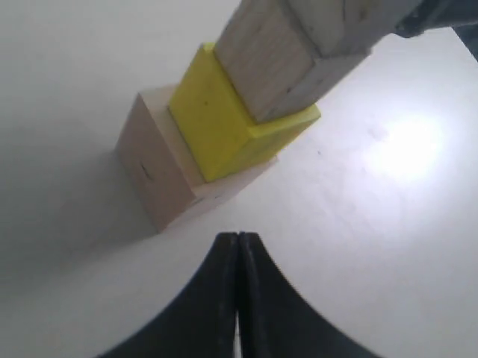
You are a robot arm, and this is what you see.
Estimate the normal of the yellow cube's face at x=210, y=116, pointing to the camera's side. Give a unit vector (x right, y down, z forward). (-0.76, 0.28, -0.59)
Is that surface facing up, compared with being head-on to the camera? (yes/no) no
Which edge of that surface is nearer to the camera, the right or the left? right
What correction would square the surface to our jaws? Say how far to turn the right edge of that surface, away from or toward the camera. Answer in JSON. {"turn": "away", "degrees": 49}
